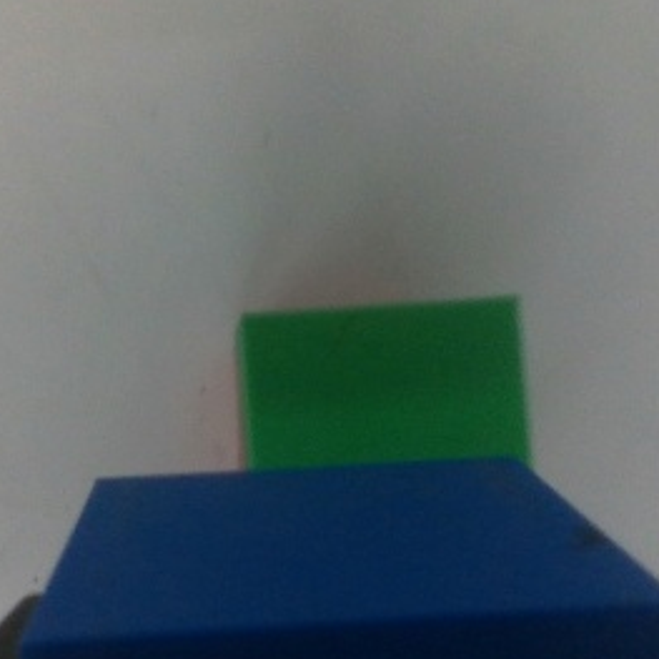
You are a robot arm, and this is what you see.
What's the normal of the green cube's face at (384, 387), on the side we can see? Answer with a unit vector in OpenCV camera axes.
x=0.09, y=-0.08, z=-0.99
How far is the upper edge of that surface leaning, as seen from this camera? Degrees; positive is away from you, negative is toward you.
1
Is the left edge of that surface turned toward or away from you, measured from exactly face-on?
toward me
